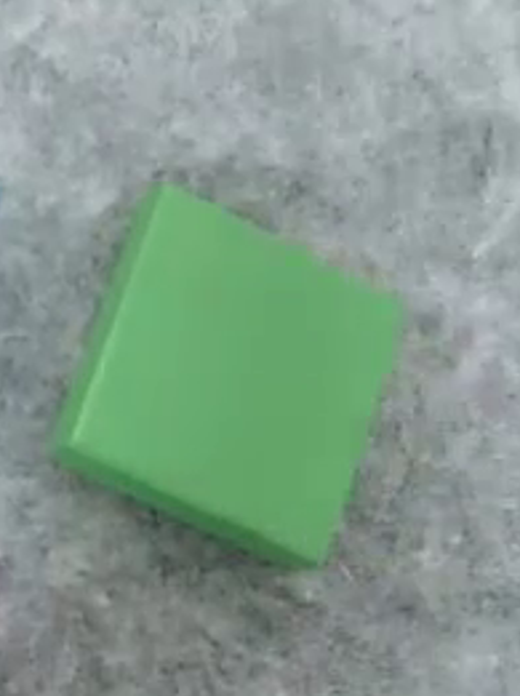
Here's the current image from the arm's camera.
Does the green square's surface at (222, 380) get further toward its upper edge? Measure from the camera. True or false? True
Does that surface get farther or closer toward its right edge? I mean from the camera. Farther
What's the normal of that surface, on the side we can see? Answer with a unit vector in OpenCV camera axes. [0.47, -0.22, -0.85]
